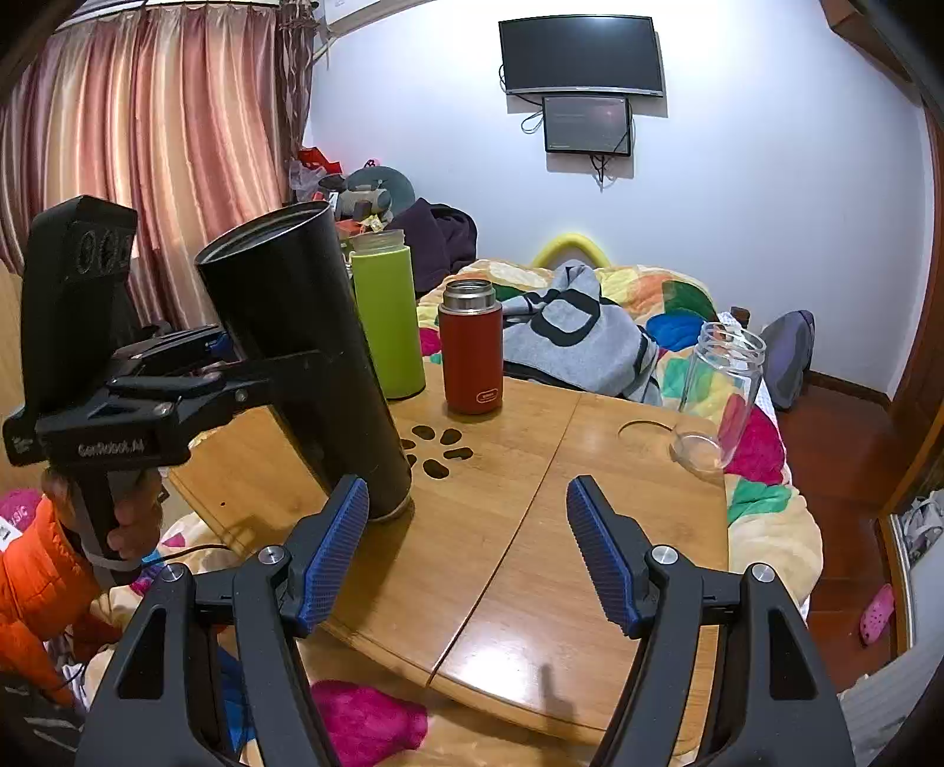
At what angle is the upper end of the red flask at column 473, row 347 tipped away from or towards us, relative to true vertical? Away from us by 3 deg.
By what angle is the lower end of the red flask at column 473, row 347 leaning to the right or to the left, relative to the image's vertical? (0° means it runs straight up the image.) 0 deg.
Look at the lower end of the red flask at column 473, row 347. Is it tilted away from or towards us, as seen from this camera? Away from us.
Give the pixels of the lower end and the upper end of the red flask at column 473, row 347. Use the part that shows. column 473, row 416 and column 472, row 278
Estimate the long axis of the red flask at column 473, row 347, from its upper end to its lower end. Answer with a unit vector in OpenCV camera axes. x=0.01, y=0.90, z=0.43
